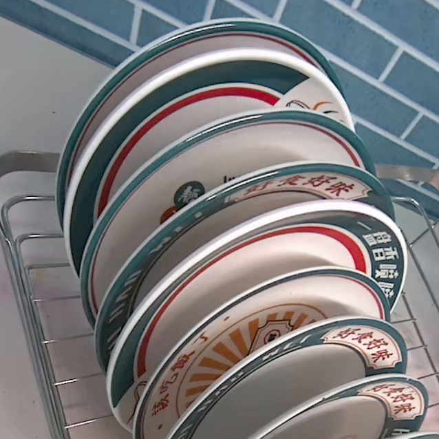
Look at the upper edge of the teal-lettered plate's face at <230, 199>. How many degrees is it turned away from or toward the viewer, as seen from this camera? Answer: 35° toward the viewer
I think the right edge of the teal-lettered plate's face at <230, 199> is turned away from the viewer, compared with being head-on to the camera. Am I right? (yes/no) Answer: yes
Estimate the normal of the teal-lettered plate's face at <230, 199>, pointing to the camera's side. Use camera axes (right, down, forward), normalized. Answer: x=0.39, y=0.55, z=-0.74
